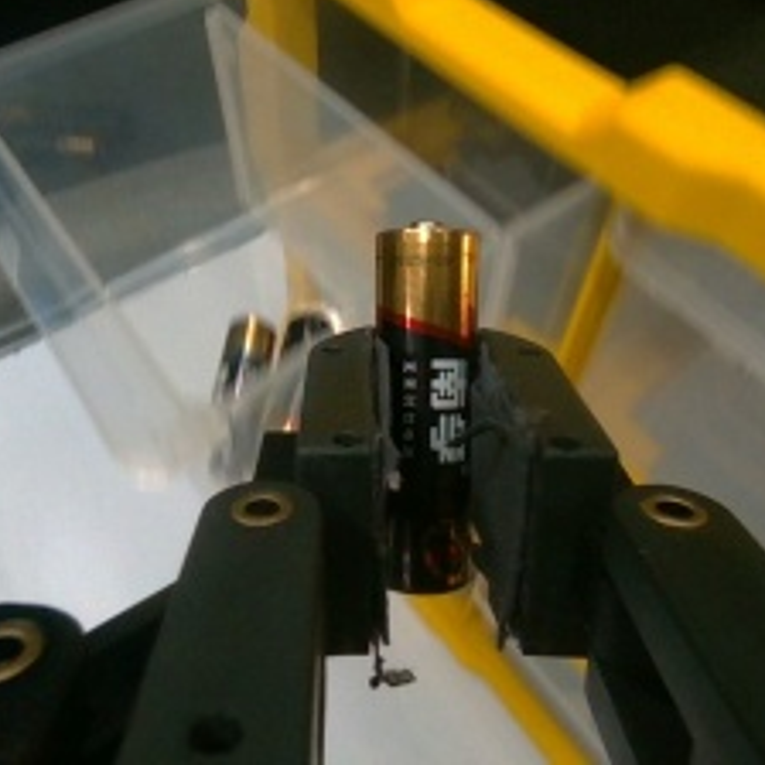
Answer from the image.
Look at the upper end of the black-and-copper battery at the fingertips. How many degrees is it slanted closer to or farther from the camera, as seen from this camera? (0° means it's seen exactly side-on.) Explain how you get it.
Ends: upper 425,223; lower 430,593
Axis, lower to upper (right, down, forward): x=-0.02, y=-0.97, z=-0.22
Result: Closer by 16°.
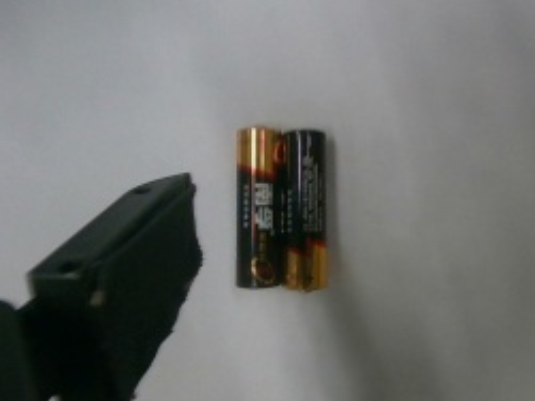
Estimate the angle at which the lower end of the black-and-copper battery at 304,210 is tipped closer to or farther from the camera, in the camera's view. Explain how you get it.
Ends: lower 306,291; upper 303,130
Axis, upper to lower (right, down, forward): x=0.02, y=1.00, z=-0.02
Result: 0°.
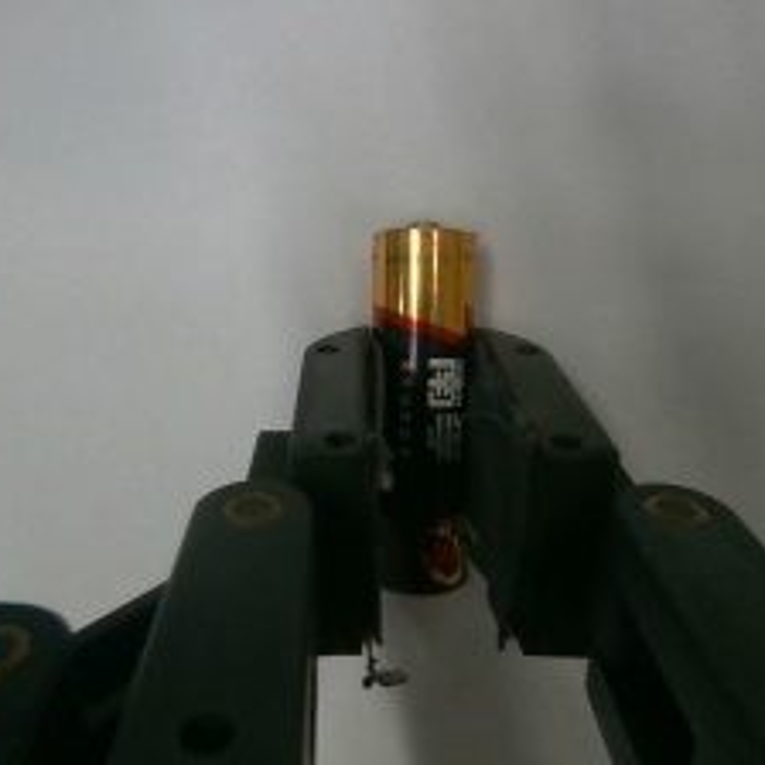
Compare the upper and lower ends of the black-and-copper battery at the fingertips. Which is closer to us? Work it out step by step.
Ends: lower 424,591; upper 426,223
Axis, upper to lower (right, down, forward): x=0.00, y=0.99, z=0.12
Result: Upper.
